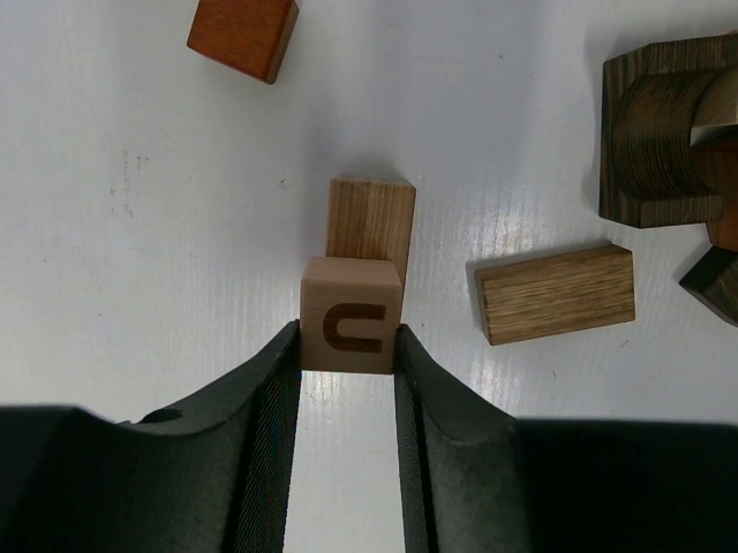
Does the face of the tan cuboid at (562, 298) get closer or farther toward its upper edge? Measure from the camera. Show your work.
Normal (right, down, forward): x=-0.03, y=0.25, z=-0.97
Result: closer

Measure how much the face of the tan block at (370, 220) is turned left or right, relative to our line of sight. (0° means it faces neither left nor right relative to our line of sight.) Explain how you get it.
Normal (right, down, forward): x=-0.02, y=0.22, z=-0.97
Result: 1 degree left

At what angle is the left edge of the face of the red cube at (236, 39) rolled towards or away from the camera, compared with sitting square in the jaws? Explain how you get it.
Normal (right, down, forward): x=0.00, y=0.25, z=-0.97
Line between the fingertips: x=1.00, y=0.01, z=0.00
Result: 0 degrees

